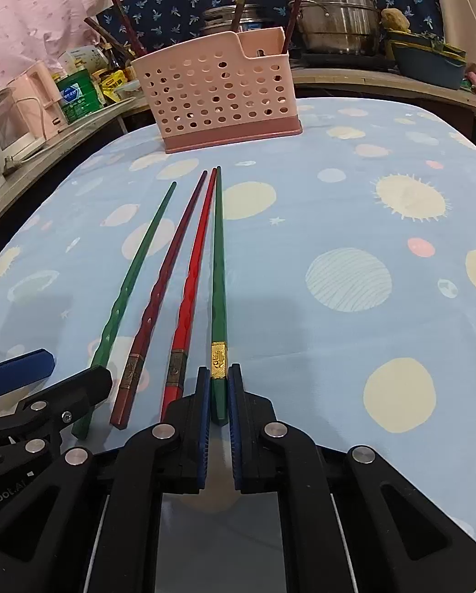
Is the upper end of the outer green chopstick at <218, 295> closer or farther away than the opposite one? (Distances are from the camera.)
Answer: Farther away.
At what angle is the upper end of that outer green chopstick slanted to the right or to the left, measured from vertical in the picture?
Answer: 0 degrees.
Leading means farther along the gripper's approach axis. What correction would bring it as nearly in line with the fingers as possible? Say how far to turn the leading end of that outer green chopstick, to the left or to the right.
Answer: 0 degrees.
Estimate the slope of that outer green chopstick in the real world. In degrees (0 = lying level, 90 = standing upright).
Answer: 1 degree.
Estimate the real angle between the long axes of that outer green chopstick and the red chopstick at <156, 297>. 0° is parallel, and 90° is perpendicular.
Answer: 9 degrees.
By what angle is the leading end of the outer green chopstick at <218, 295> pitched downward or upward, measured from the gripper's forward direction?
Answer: 36 degrees up.
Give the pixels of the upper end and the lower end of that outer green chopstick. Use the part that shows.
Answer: <219, 166> and <218, 425>
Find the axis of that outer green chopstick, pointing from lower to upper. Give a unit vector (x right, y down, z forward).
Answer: (-0.04, -0.76, 0.65)
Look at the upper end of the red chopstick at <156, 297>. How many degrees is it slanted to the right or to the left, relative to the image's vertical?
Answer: 19 degrees right.
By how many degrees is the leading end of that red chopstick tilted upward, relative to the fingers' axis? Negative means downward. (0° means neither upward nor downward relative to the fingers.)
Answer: 39
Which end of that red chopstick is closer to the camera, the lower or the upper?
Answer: Lower.
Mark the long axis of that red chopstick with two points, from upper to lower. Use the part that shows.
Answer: <205, 170> and <117, 428>
